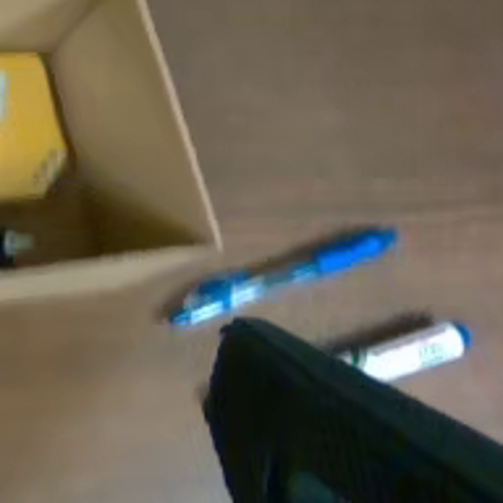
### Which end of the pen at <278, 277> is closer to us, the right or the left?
the left end

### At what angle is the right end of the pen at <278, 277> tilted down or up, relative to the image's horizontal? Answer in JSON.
{"direction": "up", "degrees": 19}

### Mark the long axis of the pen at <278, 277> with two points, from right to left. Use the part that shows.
<397, 237> and <168, 314>

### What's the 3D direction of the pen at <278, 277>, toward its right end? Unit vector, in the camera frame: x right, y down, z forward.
(0.78, -0.31, 0.55)

